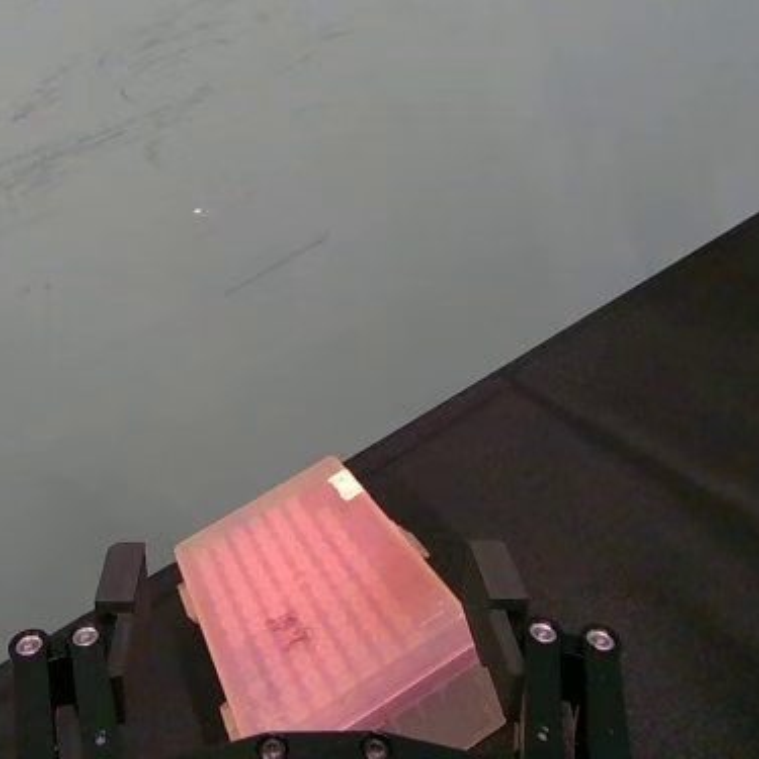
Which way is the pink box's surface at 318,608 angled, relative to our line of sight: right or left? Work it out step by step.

Normal (right, down, forward): [-0.28, -0.80, -0.52]
Result: left

